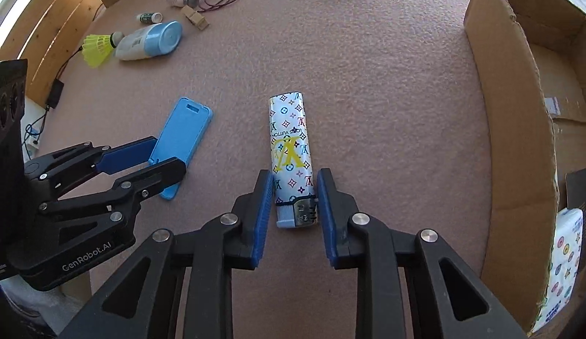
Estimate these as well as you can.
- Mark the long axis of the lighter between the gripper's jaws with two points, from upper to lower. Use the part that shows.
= x=284, y=93 and x=298, y=227
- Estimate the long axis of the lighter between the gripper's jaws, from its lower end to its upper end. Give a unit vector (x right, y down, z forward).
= [-0.10, -0.97, 0.24]
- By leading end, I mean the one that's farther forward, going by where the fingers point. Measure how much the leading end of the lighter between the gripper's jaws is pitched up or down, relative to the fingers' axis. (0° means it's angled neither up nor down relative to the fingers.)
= Up by 48°.
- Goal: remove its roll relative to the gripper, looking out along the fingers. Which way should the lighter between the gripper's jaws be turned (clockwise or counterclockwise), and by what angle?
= Turn it clockwise by 8°.
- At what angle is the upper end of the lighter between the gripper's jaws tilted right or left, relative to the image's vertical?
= Left by 6°.
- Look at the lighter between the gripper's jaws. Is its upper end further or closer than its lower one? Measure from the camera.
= Further.
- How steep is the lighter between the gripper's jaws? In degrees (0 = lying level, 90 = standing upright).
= 1°.
